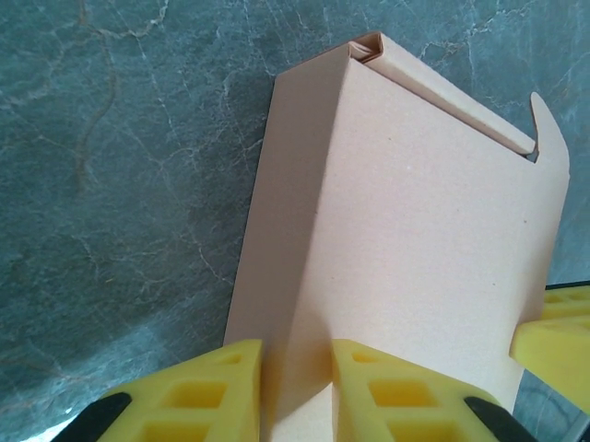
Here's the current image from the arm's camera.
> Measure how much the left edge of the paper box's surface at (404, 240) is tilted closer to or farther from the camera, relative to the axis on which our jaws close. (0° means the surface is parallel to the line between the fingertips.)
closer by 34°
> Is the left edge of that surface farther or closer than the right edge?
closer
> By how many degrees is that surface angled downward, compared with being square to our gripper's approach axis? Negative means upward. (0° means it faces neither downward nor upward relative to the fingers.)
-15
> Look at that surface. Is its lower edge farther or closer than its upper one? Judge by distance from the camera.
farther
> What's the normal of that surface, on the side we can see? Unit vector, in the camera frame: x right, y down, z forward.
(0.55, 0.14, -0.82)
